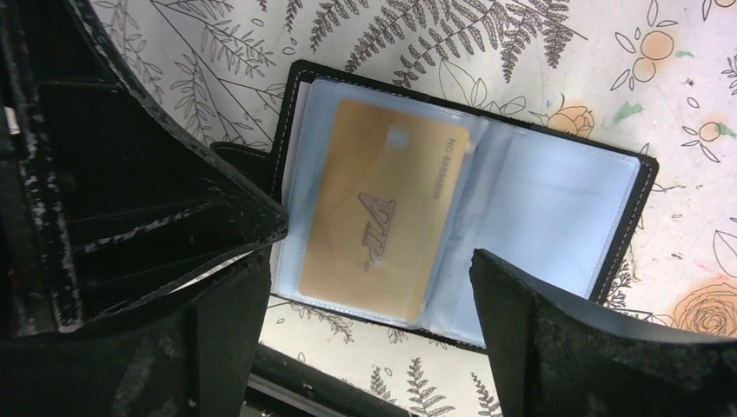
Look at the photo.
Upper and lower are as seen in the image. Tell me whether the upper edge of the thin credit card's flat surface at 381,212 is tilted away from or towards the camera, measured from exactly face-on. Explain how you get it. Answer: Normal (right, down, forward): (-0.01, 0.21, -0.98)
Result: towards the camera
